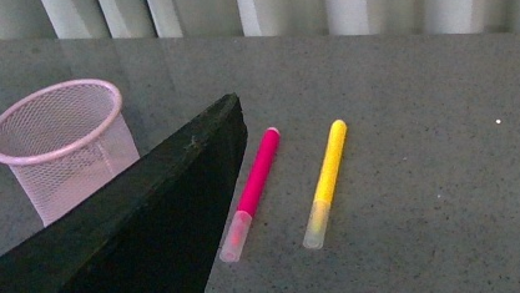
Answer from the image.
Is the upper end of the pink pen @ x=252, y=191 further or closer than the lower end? Further.
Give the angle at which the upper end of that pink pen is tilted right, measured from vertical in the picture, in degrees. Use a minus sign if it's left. 19
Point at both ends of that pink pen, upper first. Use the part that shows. x=274, y=128 and x=227, y=262
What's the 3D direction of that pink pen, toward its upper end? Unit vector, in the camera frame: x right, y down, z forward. (0.25, -0.73, 0.64)
